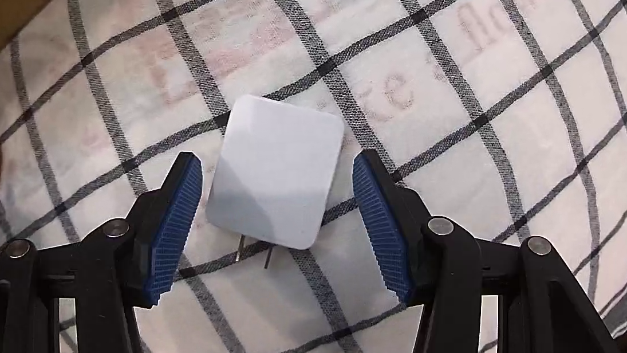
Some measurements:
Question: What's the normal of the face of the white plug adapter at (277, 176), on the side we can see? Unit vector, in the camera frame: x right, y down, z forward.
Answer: (0.03, 0.10, -0.99)

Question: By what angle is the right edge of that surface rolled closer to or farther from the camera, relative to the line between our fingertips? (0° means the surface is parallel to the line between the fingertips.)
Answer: closer by 4 deg

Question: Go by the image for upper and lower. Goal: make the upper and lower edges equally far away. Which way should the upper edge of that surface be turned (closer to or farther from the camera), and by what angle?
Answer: turn it farther from the camera by 6 deg

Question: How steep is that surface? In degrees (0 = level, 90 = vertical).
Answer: 1 deg

